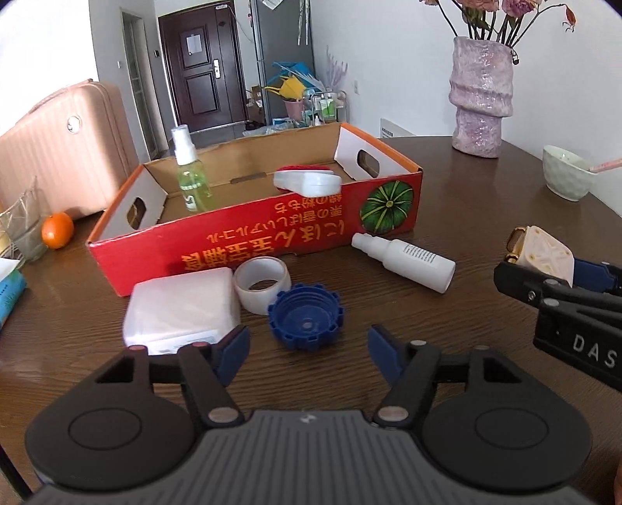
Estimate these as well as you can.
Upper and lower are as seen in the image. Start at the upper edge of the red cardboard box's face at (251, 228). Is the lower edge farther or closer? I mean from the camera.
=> farther
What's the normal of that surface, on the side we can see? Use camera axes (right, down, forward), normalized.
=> (0.26, 0.62, -0.74)
